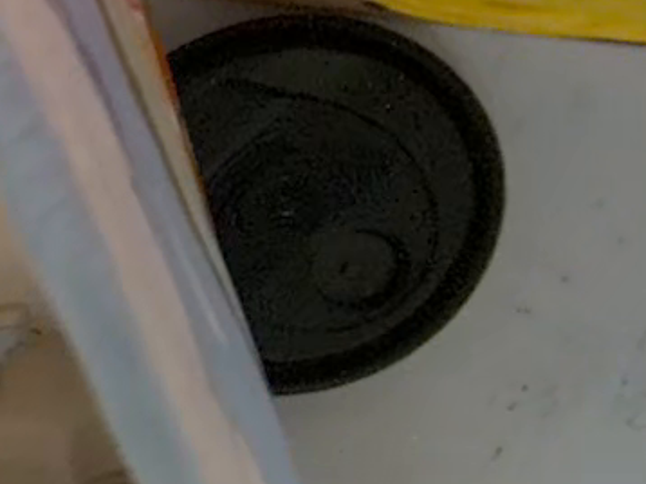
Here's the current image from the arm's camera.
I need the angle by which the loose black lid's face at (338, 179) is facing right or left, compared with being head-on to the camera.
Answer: 15° right
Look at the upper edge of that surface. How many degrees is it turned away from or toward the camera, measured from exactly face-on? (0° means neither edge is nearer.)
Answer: 0°
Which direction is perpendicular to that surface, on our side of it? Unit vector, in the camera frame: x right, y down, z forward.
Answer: (0.24, 0.04, -0.97)
